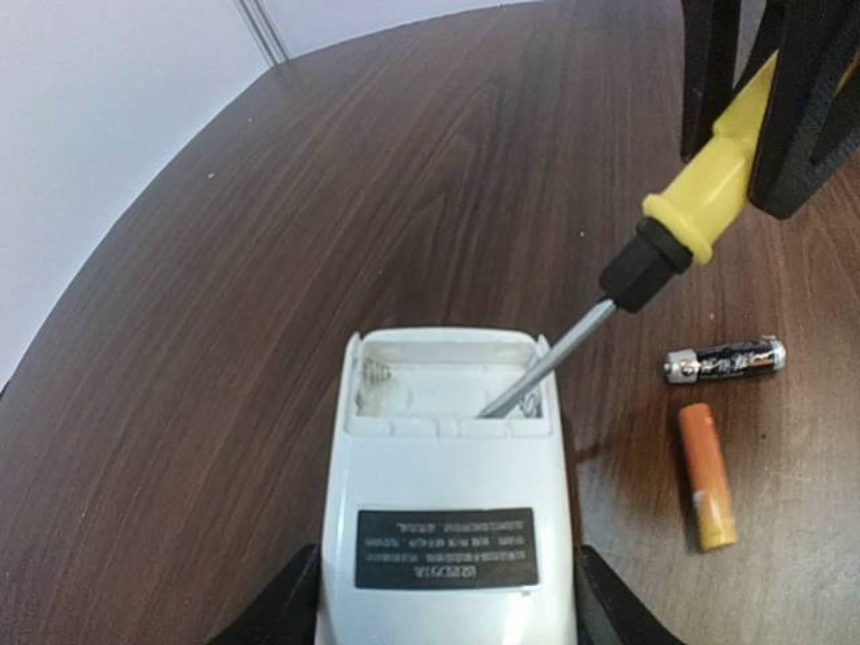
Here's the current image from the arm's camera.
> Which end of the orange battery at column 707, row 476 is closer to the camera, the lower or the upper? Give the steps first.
Ends: upper column 692, row 405; lower column 718, row 547
Axis, lower to upper (right, down, forward): [0.06, -0.80, 0.60]
Result: The lower end
